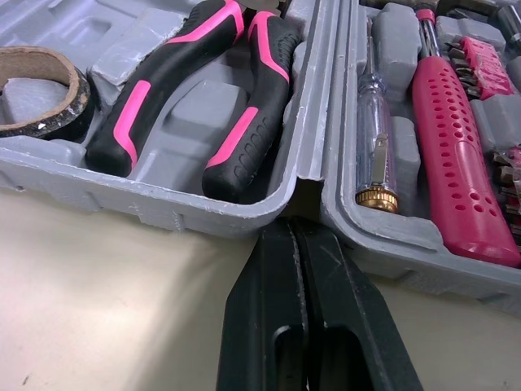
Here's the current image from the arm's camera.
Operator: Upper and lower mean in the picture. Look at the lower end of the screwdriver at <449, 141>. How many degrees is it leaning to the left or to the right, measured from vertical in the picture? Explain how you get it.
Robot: Ends: lower <480, 269>; upper <417, 11>
Result: right by 14 deg
